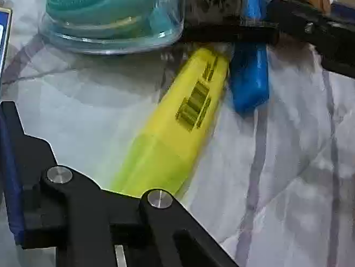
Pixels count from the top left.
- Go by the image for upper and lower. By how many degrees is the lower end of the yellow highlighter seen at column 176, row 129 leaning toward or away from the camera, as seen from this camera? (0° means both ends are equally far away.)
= toward the camera by 46°
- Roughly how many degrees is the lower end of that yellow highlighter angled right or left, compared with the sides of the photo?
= left by 29°
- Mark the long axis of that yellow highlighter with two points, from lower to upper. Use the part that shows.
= column 129, row 203 and column 214, row 51
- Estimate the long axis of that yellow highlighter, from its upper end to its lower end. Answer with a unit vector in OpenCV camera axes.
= (-0.36, 0.64, -0.67)
